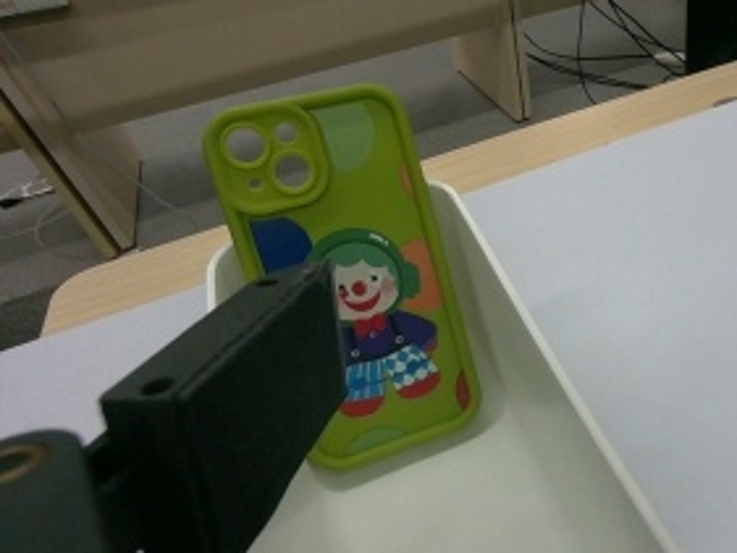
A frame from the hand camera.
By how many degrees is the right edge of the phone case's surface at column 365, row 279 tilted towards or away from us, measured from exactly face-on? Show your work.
Normal (right, down, forward): [0.02, 0.16, -0.99]
Result: Away from us by 1 degree
